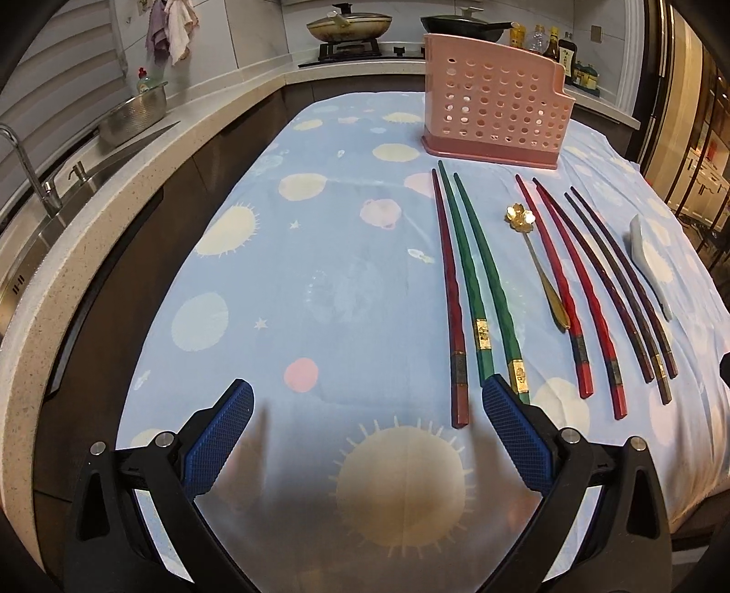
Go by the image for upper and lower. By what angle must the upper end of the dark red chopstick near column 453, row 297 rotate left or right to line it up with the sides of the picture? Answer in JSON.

{"turn": "right", "degrees": 6}

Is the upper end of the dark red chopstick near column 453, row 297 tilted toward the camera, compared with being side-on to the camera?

No.

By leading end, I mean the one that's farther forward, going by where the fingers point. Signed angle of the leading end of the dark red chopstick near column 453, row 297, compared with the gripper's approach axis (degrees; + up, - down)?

38

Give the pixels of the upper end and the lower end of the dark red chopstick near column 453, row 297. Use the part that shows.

column 433, row 168 and column 460, row 427

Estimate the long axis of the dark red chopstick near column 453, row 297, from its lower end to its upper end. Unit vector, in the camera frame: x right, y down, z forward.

x=0.10, y=-0.80, z=0.59

